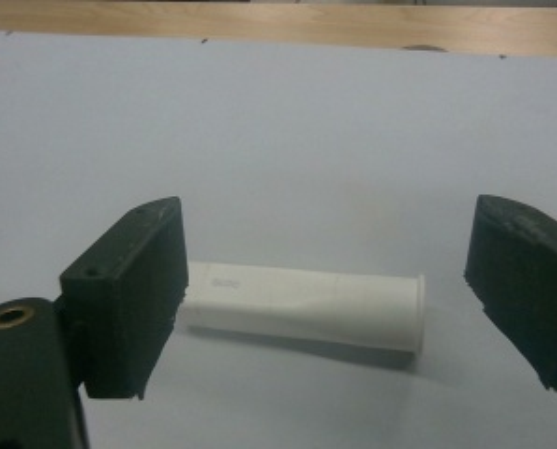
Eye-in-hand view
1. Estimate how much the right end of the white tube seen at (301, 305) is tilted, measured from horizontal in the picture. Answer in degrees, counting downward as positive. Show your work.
Ends: right (423, 319); left (182, 291)
Result: 7
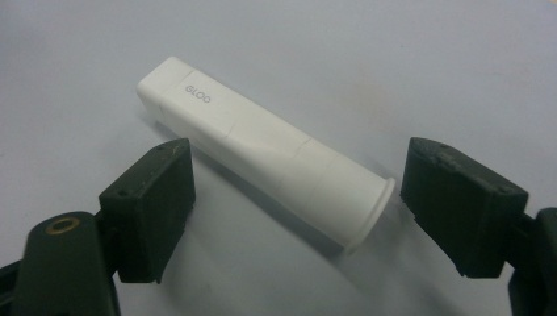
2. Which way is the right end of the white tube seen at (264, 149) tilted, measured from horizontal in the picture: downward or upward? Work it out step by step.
Ends: right (374, 223); left (147, 70)
Result: Downward
